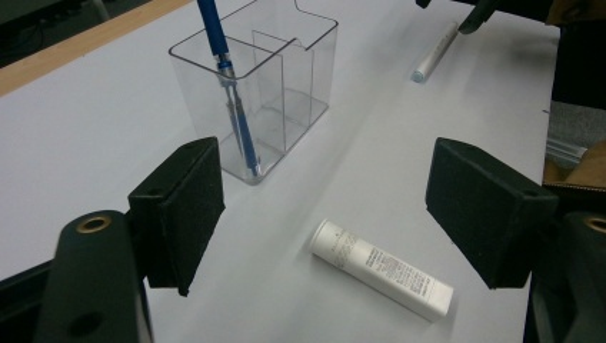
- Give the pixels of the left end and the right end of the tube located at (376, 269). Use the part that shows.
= (314, 233) and (448, 310)
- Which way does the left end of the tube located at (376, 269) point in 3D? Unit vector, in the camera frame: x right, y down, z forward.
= (-0.85, -0.44, 0.28)
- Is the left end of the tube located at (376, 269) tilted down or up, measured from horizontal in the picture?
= Up.
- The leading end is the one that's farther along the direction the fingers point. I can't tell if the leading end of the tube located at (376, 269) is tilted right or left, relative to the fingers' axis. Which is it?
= Left.
